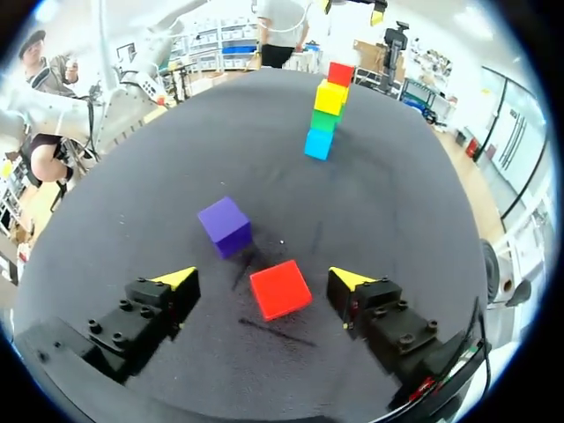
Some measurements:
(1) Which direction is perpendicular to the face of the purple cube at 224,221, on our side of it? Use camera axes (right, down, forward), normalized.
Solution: (0.10, -0.57, -0.81)
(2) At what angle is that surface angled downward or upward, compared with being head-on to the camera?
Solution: Upward by 32°.
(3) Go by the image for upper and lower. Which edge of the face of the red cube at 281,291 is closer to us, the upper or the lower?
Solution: The lower edge.
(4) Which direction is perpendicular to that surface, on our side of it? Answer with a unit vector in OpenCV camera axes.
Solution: (0.08, -0.59, -0.81)
